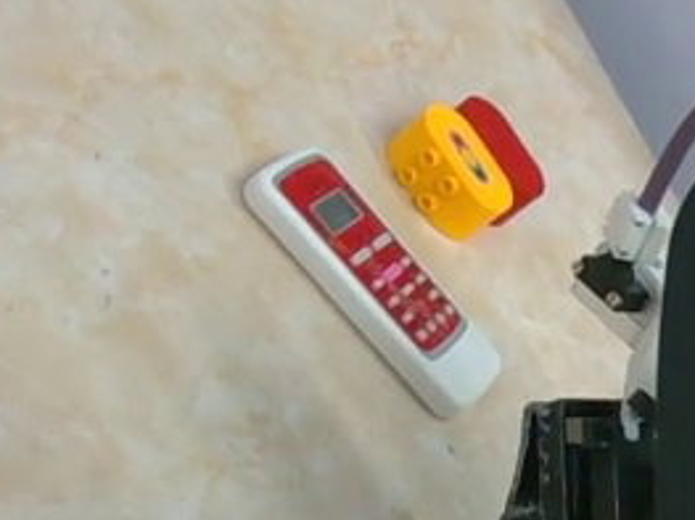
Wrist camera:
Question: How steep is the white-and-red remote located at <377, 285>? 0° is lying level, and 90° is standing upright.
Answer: 1°

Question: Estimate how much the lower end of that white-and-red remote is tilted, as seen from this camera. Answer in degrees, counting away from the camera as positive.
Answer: -1

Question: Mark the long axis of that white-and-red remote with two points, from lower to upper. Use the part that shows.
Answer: <477, 398> and <269, 162>

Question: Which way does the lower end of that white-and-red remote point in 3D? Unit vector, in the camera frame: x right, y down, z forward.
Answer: (0.64, 0.77, -0.05)

